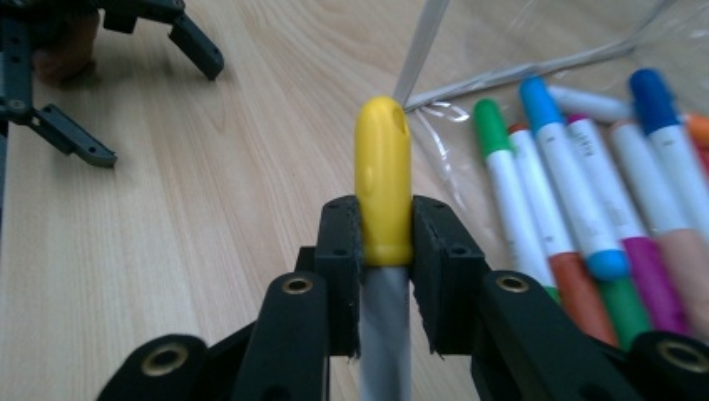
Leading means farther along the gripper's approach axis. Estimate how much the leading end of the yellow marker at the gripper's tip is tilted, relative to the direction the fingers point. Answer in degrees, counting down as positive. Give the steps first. Ends: upper x=381, y=97; lower x=387, y=266
Axis, lower to upper (right, down, forward): [-0.03, -0.99, 0.15]
Fingers: [-0.01, -0.31, 0.95]
Result: -63
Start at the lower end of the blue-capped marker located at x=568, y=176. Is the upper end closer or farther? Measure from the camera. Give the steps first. Ends: upper x=525, y=80; lower x=615, y=279
Axis, lower to upper (right, down, forward): [-0.02, -0.82, 0.57]
Result: farther
